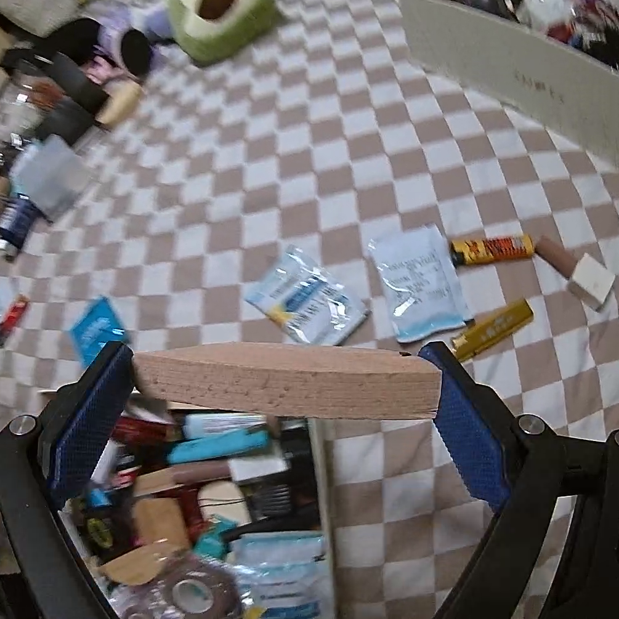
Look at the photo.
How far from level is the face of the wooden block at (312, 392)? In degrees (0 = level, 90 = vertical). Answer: 32 deg
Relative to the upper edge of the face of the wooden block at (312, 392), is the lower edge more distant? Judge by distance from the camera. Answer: Yes
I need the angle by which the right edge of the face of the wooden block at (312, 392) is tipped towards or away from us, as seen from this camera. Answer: 3 deg towards us
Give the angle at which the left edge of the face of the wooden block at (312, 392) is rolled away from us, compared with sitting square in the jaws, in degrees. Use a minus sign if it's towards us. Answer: 8
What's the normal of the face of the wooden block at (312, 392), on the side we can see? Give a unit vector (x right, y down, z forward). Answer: (-0.05, 0.22, -0.97)
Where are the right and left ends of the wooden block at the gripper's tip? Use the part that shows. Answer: (439, 382) and (133, 367)
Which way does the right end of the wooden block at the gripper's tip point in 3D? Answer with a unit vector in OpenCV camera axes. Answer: (1.00, 0.03, -0.03)
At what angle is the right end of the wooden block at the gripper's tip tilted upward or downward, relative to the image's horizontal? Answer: 3 deg downward
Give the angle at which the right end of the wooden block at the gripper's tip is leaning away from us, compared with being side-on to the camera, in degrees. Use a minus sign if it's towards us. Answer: -5
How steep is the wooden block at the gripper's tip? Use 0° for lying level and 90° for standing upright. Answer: 11 deg
